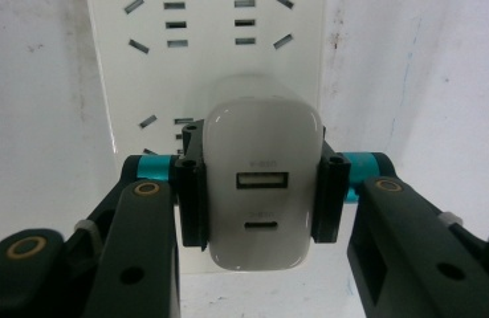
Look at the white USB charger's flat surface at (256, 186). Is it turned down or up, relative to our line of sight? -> down
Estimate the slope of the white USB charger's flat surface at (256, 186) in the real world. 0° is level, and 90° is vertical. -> 2 degrees
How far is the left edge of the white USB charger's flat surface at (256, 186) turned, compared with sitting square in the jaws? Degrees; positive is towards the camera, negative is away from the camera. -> 0
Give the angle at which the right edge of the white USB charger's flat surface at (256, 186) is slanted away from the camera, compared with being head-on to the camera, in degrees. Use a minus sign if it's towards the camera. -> 6
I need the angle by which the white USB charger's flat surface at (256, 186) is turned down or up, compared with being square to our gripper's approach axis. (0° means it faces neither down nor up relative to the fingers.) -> 1 degree down
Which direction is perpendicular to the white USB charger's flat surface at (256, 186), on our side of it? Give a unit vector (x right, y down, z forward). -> (0.06, 0.32, -0.95)
